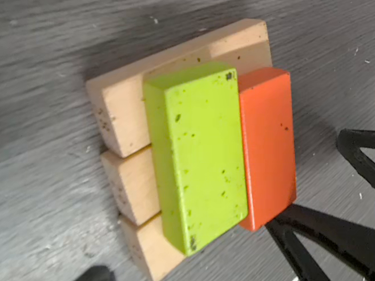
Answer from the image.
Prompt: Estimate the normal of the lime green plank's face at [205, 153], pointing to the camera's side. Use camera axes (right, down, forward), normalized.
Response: x=0.55, y=0.28, z=-0.79

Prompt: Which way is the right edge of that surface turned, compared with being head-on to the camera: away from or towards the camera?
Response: Away

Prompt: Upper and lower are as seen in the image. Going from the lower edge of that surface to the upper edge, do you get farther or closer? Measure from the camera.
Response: Closer

